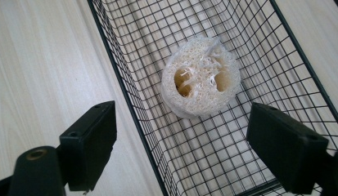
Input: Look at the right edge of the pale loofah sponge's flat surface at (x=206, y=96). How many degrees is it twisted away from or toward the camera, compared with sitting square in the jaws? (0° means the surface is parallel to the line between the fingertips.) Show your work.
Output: Normal (right, down, forward): [0.02, 0.11, -0.99]
Line between the fingertips: [1.00, 0.01, 0.03]
Result: 1 degree toward.
